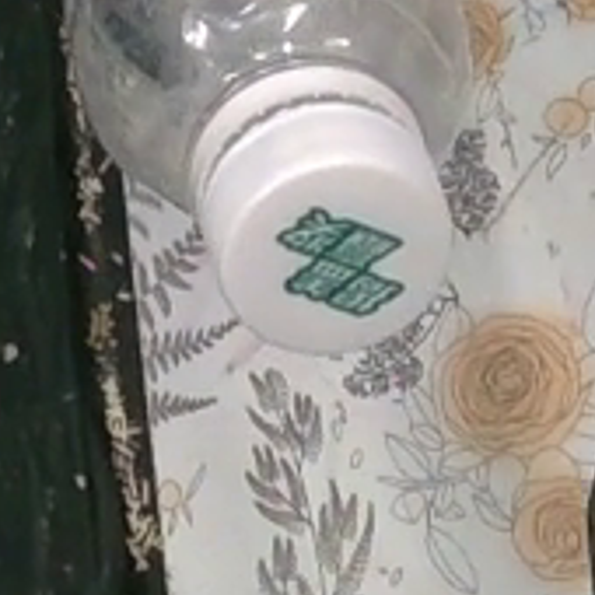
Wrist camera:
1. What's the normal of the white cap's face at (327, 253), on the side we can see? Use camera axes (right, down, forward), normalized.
(0.13, 0.53, -0.83)
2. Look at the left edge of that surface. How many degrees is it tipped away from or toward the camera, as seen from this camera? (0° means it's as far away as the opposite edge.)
toward by 10°
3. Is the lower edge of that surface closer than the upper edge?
no
